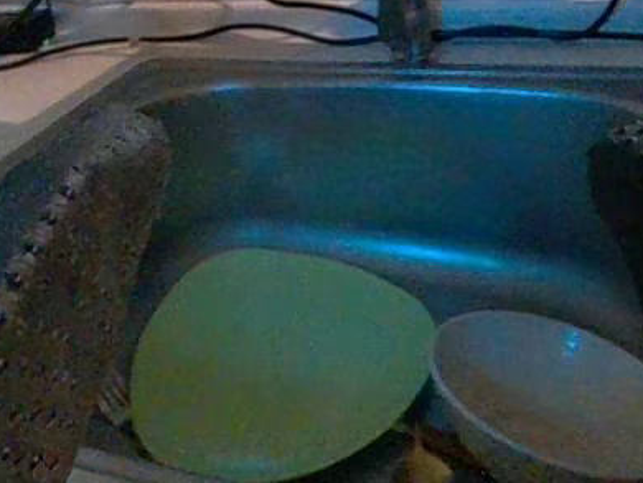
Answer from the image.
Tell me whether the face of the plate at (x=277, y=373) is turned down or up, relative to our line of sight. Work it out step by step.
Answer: Normal (right, down, forward): x=-0.10, y=-0.75, z=-0.65
Result: Up
